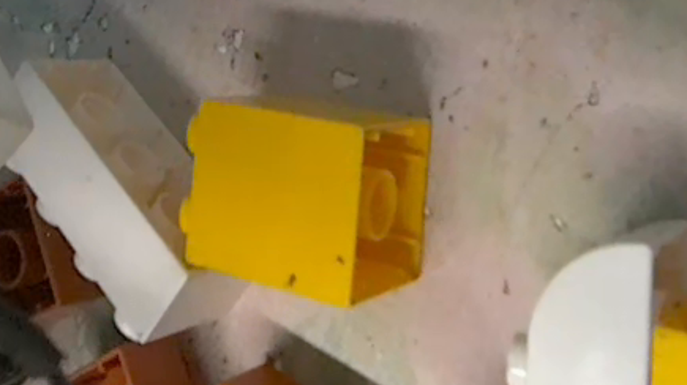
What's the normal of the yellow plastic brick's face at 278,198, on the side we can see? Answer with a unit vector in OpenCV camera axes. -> [-0.47, 0.12, -0.88]
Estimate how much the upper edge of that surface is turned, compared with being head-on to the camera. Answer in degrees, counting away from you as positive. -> -8
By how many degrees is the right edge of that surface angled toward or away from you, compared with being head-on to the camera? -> 32° toward me
